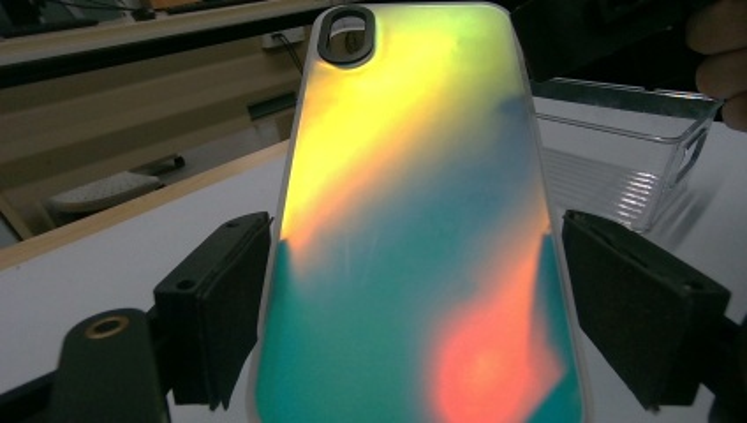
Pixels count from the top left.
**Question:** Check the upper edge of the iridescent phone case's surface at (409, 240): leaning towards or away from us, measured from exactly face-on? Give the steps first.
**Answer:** Normal (right, down, forward): [-0.02, -0.45, -0.89]
Result: away

